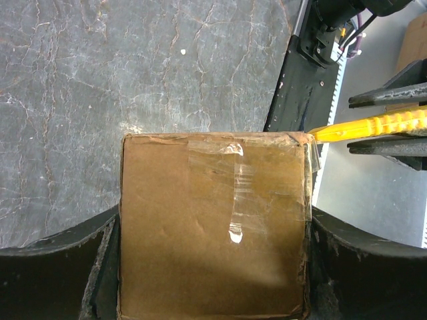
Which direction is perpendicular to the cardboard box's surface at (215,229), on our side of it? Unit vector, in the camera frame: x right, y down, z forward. (0.01, -0.04, -1.00)
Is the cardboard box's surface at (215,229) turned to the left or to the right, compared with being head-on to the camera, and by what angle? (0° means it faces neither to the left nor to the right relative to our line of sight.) 1° to the right
